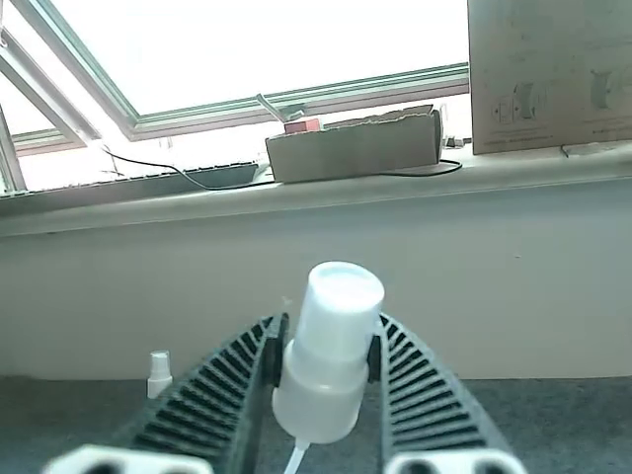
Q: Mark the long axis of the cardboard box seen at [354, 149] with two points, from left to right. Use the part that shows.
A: [270, 165] and [442, 131]
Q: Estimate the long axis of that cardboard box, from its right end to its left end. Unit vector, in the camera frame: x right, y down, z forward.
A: [-0.93, 0.13, 0.34]
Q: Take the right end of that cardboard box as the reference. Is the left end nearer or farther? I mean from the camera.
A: Farther.
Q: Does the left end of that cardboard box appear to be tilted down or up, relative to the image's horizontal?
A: Down.
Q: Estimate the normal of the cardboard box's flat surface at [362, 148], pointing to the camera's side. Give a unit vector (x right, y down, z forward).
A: [-0.29, 0.35, -0.89]
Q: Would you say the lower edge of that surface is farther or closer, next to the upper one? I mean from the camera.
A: Farther.
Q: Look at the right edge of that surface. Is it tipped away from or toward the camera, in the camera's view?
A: Toward the camera.
